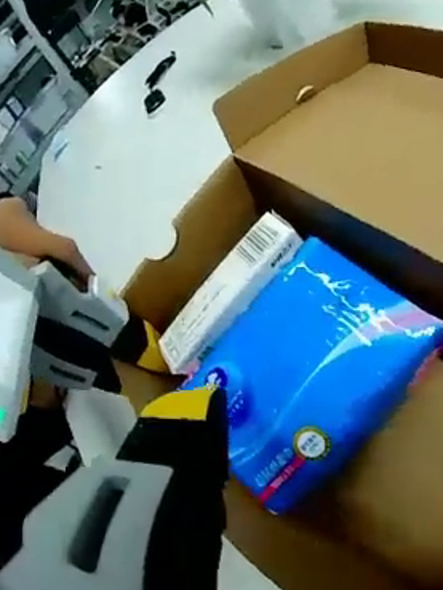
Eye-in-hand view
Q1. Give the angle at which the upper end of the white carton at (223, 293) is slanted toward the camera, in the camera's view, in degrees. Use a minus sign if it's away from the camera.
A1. 9

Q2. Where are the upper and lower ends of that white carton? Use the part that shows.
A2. (285, 223) and (164, 366)

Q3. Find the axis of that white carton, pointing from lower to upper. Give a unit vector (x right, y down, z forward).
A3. (0.65, -0.74, -0.15)

